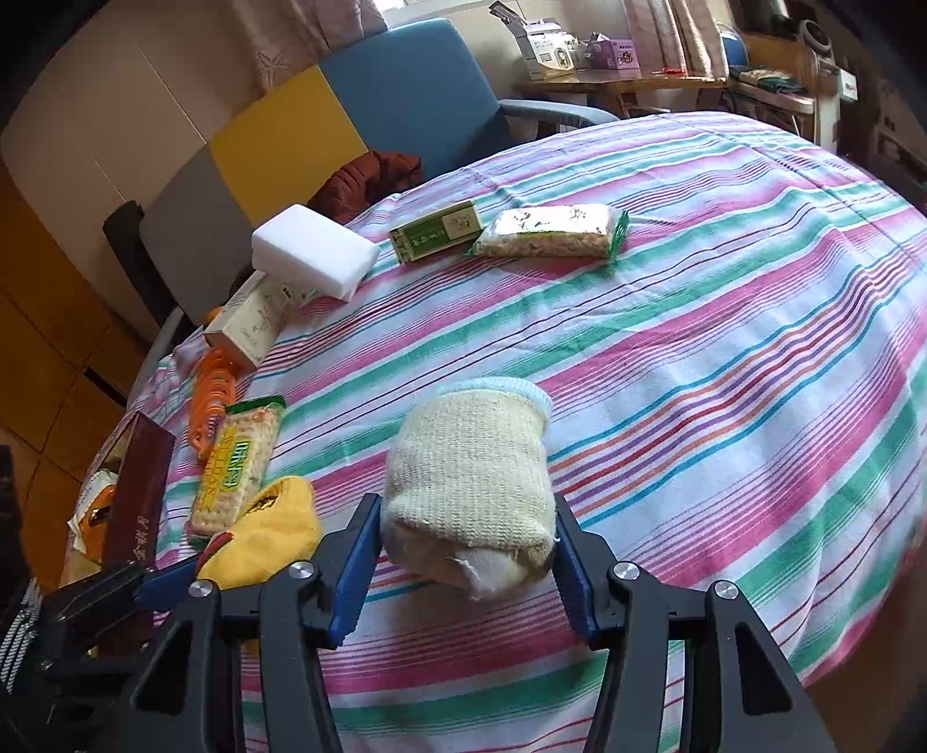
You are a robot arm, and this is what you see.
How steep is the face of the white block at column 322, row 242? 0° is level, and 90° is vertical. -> 45°
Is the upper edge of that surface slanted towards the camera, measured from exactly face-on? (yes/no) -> no
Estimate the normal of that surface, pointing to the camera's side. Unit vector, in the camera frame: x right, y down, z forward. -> [0.40, -0.46, -0.80]
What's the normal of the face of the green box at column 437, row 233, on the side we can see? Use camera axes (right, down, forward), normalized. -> [-0.03, 0.53, -0.85]
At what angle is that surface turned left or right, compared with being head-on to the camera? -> left by 6°
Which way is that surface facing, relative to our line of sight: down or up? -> down
